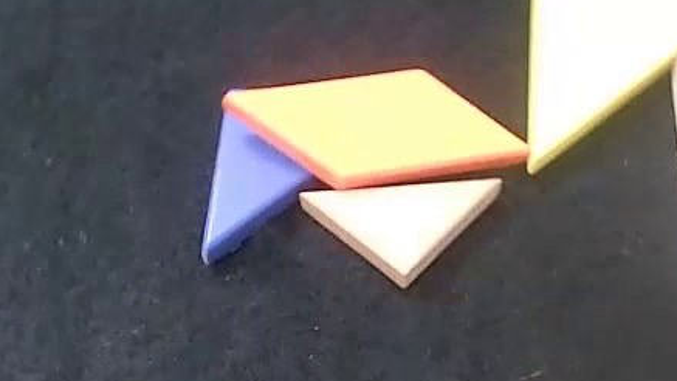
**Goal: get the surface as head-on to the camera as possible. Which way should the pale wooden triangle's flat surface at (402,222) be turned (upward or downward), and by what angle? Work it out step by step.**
Normal (right, down, forward): (-0.06, -0.49, -0.87)
Result: Turn it downward by 27°.

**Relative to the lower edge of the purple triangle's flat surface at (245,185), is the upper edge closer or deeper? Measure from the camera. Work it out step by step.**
Normal (right, down, forward): (-0.08, -0.46, -0.89)
Result: Deeper.

